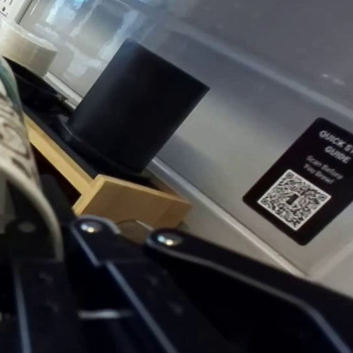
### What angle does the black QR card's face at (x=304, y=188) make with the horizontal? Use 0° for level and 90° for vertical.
89°

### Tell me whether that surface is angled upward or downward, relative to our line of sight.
Up

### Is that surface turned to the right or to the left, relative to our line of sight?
Left

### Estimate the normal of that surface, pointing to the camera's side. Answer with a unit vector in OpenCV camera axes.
x=-0.48, y=-0.18, z=-0.86

